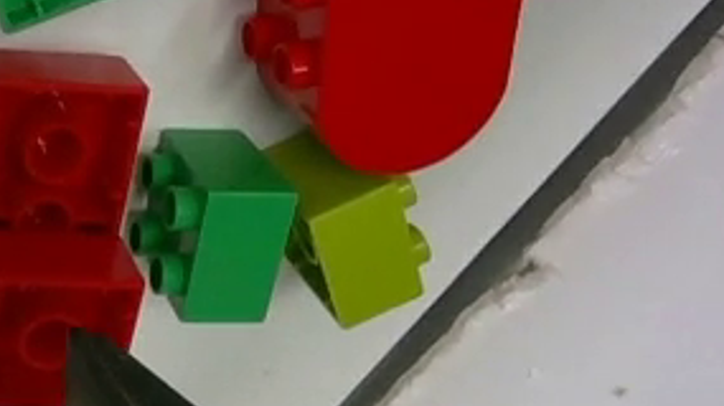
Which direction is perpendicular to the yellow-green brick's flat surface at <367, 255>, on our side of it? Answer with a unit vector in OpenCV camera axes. (0.45, 0.45, -0.77)
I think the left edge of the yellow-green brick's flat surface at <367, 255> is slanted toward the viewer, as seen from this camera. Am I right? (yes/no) Yes.
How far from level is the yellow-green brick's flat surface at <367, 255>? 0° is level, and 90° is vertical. 1 degree.
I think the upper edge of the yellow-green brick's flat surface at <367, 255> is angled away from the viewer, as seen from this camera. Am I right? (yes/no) No.
